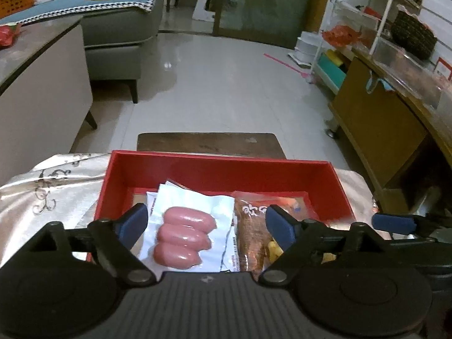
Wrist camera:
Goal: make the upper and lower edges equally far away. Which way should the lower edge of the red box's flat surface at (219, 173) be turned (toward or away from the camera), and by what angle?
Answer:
Turn it toward the camera by 48°.
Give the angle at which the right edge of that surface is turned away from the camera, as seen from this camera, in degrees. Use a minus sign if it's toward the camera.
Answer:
8
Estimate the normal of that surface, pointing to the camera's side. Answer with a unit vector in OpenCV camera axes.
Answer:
[0.12, 0.73, -0.67]
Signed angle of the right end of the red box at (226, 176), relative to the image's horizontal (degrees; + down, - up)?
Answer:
4
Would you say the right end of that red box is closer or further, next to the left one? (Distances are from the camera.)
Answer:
Further.
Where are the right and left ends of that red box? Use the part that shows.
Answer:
(355, 182) and (96, 166)
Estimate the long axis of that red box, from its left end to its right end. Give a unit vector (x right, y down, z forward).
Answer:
[0.98, 0.07, 0.20]
